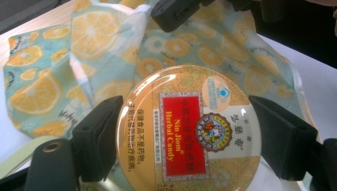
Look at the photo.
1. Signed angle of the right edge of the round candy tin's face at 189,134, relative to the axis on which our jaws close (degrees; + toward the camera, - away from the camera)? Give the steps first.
Normal (right, down, forward): x=0.08, y=-0.24, z=-0.97
Line between the fingertips: x=1.00, y=0.00, z=0.00
Result: -4
